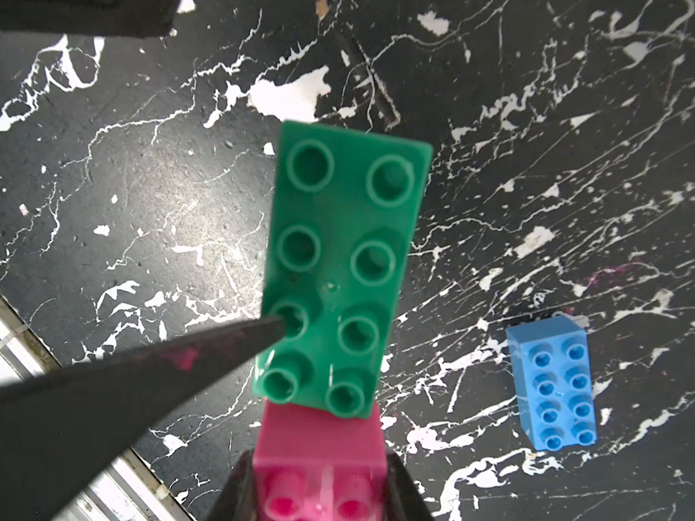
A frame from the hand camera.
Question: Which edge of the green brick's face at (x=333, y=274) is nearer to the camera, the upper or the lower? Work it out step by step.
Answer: Normal (right, down, forward): x=-0.03, y=0.26, z=-0.97
Result: Upper.

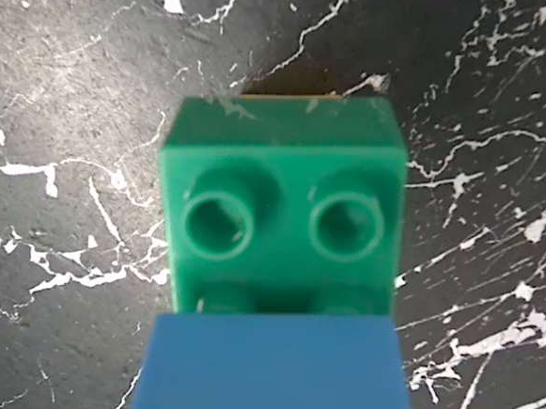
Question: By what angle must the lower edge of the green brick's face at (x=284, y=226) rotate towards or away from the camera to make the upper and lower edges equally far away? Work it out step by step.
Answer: Normal (right, down, forward): x=0.00, y=0.39, z=-0.92
Result: Turn it 25° towards the camera.

